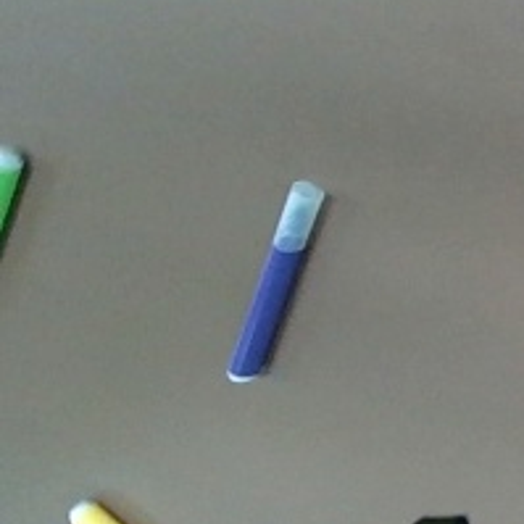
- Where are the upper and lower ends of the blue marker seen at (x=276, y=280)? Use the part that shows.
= (x=311, y=183) and (x=241, y=382)
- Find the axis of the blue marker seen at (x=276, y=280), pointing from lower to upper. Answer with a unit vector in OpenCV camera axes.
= x=0.22, y=-0.77, z=-0.60
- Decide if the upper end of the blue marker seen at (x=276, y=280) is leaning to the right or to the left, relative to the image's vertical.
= right
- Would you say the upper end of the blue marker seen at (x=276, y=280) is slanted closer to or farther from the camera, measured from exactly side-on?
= closer
